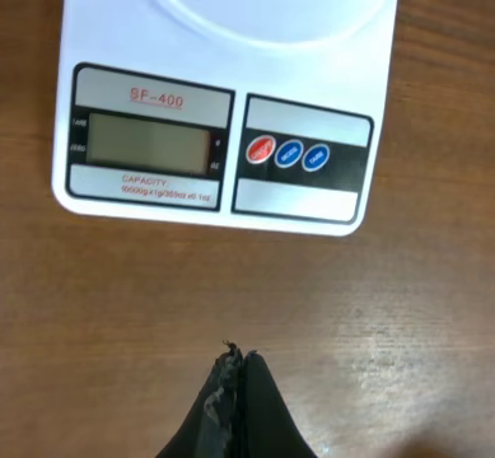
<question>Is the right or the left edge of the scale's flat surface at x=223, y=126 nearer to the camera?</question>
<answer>left</answer>
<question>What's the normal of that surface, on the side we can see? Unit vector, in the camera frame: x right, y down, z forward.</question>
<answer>(0.28, 0.20, -0.94)</answer>
